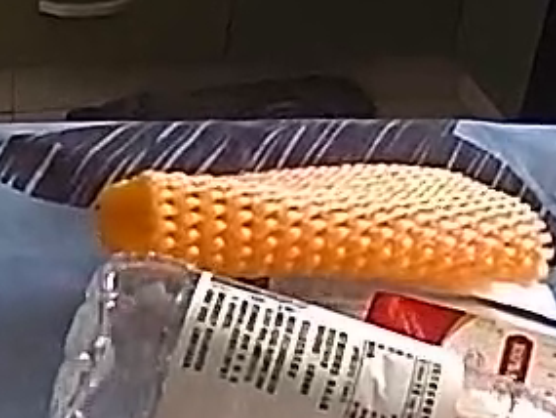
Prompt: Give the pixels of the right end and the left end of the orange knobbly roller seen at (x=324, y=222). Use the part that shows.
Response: (x=552, y=233) and (x=96, y=216)

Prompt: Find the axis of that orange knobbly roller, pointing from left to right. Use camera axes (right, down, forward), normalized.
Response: x=0.92, y=0.04, z=0.38

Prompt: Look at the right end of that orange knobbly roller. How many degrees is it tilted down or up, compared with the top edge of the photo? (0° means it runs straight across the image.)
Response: 2° down

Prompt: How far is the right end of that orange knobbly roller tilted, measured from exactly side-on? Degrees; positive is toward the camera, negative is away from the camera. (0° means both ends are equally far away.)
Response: -26

